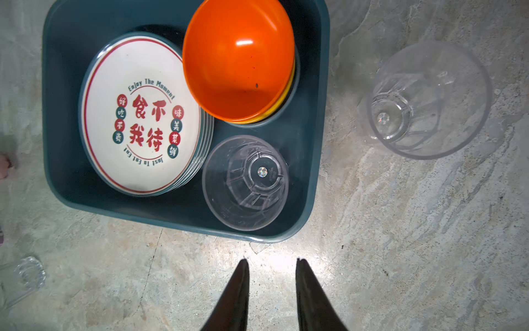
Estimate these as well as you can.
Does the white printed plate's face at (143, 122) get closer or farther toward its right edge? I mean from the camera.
Closer

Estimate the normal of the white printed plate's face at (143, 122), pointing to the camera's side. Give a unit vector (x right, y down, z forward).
(-0.25, 0.08, -0.97)

